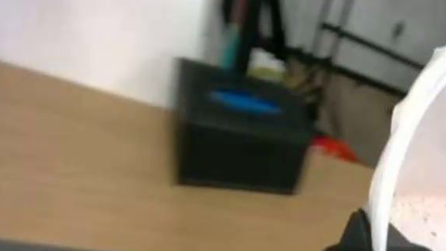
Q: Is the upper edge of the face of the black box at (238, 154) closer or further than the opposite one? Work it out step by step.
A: Normal (right, down, forward): [0.14, 0.56, -0.82]
Result: closer
